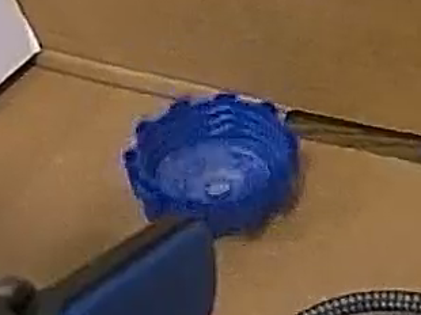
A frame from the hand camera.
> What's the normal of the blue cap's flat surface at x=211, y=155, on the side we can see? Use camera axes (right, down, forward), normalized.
x=-0.15, y=-0.68, z=-0.72
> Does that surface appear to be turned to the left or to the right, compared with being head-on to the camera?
left
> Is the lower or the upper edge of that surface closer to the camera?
lower
